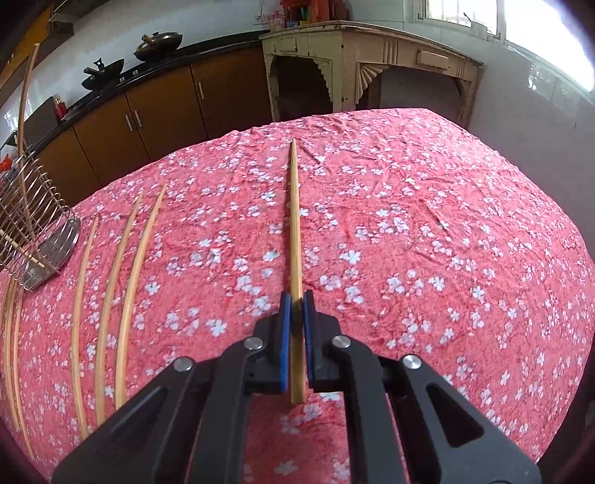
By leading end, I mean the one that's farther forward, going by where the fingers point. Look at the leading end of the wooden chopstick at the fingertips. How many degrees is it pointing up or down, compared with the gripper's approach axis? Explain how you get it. Ends: upper (x=293, y=139); lower (x=299, y=403)
Axis, lower to upper (right, down, forward): [-0.02, -0.76, 0.65]
Fingers: [-0.01, -0.25, 0.97]
Result: 35° up.
